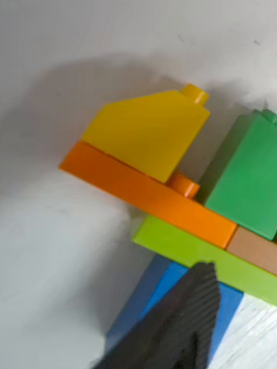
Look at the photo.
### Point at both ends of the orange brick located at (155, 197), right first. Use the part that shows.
(231, 237) and (69, 151)

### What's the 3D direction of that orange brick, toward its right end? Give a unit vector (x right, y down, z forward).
[0.85, 0.52, 0.09]

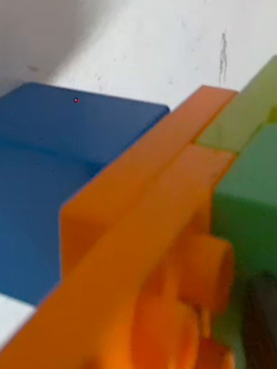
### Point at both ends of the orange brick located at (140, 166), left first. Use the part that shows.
(49, 252) and (227, 85)

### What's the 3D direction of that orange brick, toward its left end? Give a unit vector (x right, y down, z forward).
[-0.51, 0.45, -0.73]

